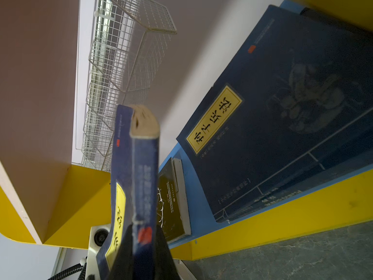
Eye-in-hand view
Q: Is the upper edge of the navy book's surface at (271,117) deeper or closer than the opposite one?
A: Deeper
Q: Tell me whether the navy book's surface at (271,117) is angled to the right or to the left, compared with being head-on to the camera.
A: Left
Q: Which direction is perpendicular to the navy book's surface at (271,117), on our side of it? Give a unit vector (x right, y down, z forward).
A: [-0.81, -0.09, -0.58]
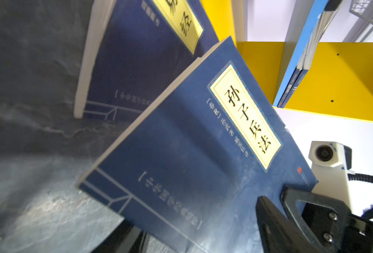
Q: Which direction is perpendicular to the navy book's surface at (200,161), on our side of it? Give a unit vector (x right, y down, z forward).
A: [0.52, 0.01, -0.85]
